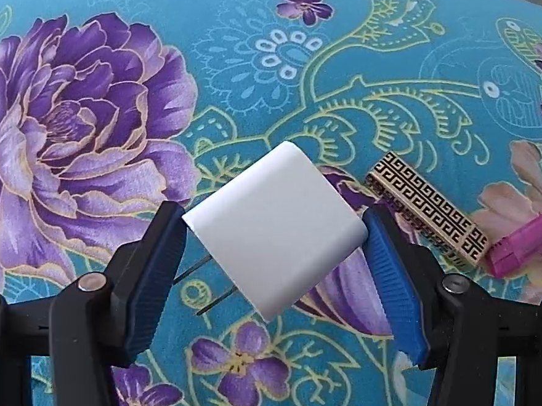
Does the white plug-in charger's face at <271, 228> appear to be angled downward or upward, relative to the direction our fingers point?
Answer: Upward.
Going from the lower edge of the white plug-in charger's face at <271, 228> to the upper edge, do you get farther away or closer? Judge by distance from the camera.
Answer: Farther away.
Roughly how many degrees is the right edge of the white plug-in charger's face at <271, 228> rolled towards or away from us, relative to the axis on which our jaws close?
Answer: Away from us by 5°.
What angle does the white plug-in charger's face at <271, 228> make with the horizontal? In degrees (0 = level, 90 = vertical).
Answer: 7°.
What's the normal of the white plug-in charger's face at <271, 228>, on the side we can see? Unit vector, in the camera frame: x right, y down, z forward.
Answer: [0.11, -0.27, -0.96]
